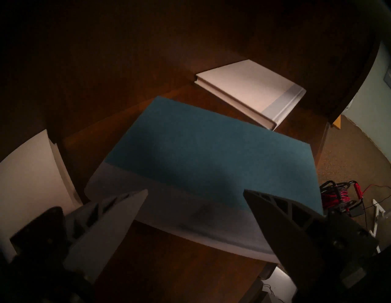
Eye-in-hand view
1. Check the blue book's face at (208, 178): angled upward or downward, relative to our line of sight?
Upward
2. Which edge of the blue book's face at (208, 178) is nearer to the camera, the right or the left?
The left edge
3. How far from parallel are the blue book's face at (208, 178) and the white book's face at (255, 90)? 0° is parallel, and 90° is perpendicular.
1 deg
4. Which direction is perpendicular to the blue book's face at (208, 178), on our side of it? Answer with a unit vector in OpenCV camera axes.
x=0.14, y=-0.59, z=-0.79
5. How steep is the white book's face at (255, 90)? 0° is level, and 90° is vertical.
0 deg
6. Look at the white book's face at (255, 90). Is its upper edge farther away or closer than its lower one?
Farther away
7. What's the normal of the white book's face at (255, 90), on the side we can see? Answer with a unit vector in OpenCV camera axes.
x=0.14, y=-0.60, z=-0.79
